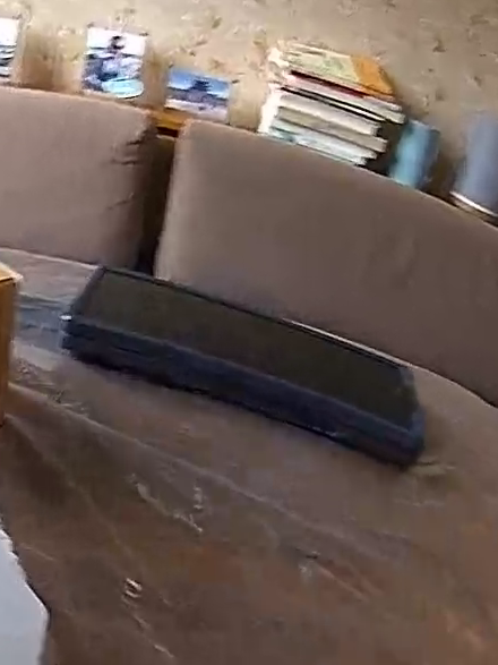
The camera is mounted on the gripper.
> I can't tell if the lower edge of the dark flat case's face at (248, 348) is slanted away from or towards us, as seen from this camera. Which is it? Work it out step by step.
Normal (right, down, forward): x=0.30, y=-0.86, z=-0.41
Result: Towards us
